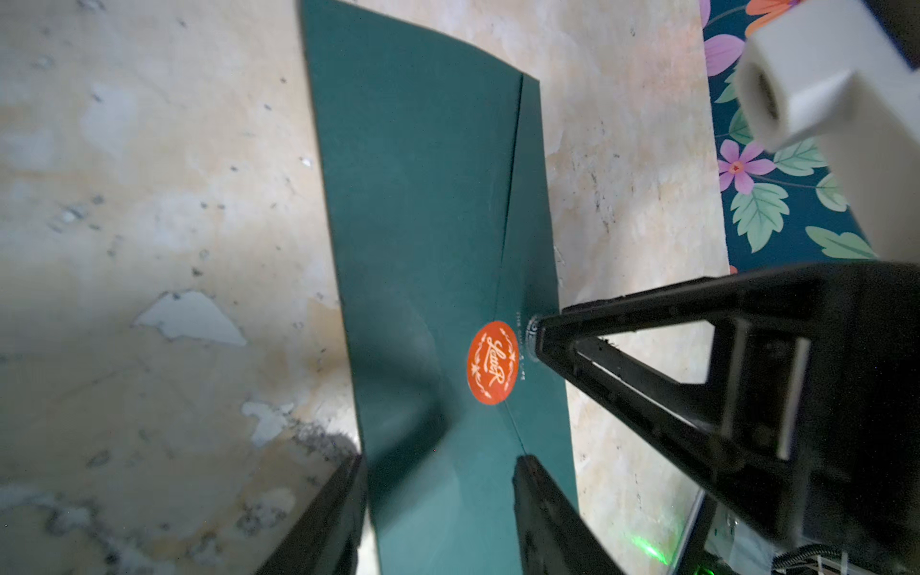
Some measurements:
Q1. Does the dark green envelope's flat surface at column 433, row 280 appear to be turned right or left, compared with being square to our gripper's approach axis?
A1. Right

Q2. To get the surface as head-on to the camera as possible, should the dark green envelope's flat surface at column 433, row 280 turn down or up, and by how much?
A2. Turn it 2° down

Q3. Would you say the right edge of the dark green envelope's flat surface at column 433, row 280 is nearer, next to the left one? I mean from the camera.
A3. No

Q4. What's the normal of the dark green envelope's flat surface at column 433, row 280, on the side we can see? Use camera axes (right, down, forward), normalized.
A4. [0.63, -0.02, -0.78]

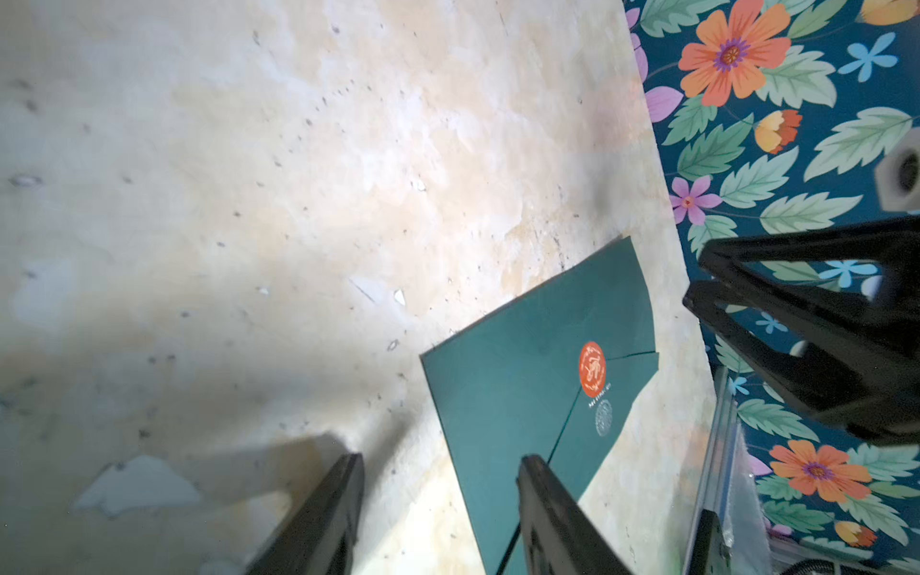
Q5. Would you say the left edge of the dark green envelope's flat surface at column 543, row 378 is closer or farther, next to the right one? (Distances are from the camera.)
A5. Closer

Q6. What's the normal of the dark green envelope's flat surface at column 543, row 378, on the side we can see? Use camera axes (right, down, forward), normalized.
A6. [0.69, -0.12, -0.71]

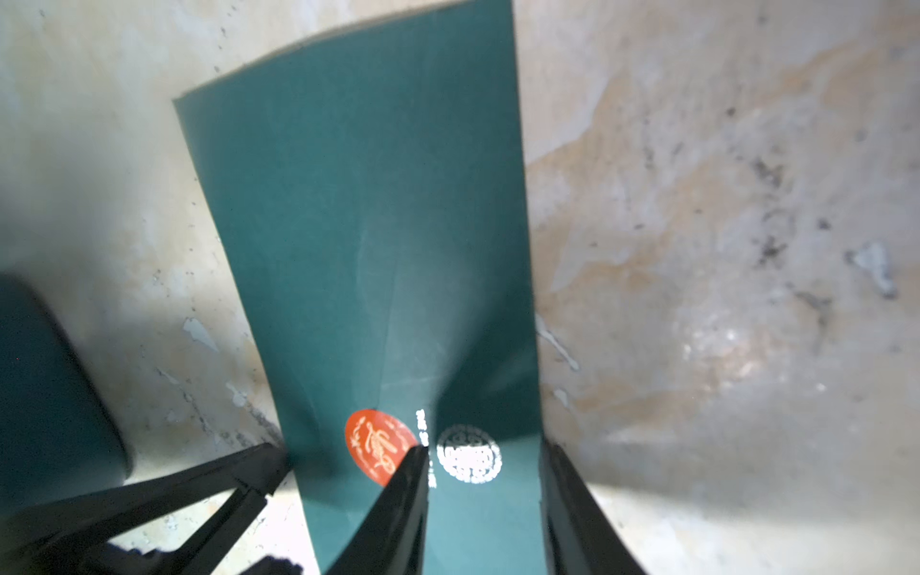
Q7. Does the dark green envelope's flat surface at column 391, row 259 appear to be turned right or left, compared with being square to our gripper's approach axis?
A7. Left

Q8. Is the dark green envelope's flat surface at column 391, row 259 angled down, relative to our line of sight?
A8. Yes

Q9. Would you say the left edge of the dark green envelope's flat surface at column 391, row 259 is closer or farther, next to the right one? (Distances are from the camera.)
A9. Farther

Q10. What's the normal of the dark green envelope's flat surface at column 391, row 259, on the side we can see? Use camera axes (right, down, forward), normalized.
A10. [-0.35, 0.30, -0.89]

